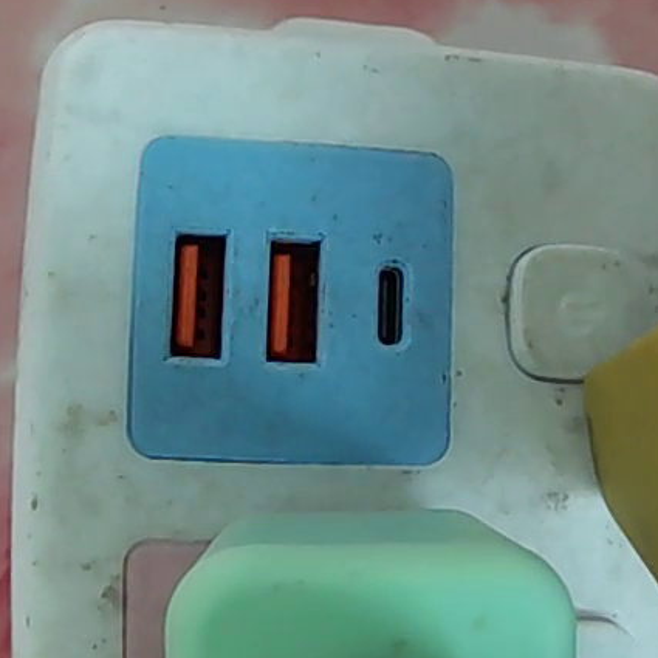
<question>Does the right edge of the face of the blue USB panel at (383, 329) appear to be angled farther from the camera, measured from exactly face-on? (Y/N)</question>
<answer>Y</answer>
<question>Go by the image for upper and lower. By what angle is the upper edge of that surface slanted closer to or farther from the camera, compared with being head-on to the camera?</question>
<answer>Farther by 7 degrees</answer>
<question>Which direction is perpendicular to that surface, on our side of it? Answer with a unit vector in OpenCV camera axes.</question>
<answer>[0.17, -0.12, -0.98]</answer>
